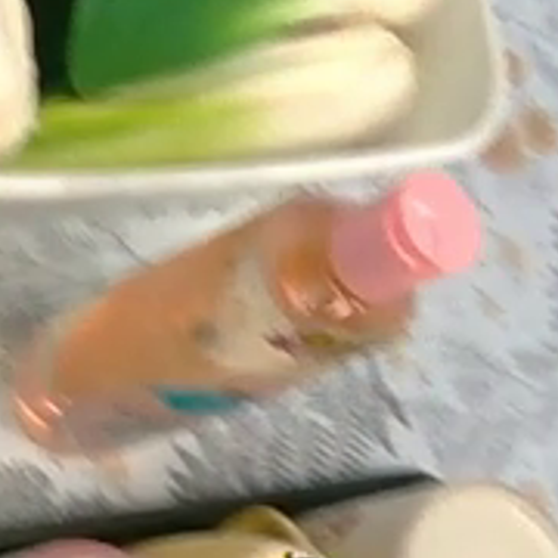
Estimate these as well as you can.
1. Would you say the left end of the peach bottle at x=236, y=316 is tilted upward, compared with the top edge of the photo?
No
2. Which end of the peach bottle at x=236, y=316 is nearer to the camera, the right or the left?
Right
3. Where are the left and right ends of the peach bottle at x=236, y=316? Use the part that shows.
x=14, y=412 and x=477, y=212
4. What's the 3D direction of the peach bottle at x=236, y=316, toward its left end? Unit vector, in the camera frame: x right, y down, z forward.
(-0.76, 0.34, 0.56)
